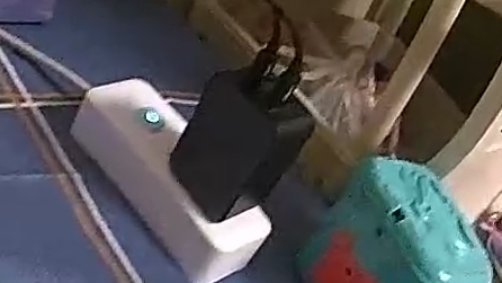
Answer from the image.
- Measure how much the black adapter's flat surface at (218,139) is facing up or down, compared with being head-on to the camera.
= Down by 17 degrees.
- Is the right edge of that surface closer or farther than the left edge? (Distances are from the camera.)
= Closer.
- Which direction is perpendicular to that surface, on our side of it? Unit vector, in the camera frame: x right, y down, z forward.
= [-0.52, 0.24, -0.82]
